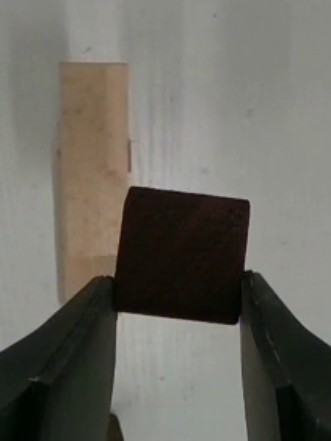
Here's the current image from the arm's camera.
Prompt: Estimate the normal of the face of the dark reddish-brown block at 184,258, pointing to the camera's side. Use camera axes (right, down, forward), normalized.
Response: x=-0.01, y=-0.08, z=-1.00

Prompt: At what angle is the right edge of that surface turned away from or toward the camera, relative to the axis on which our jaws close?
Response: 3° away

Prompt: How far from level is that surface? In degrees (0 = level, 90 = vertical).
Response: 25°

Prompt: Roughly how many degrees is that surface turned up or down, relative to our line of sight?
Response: 1° up

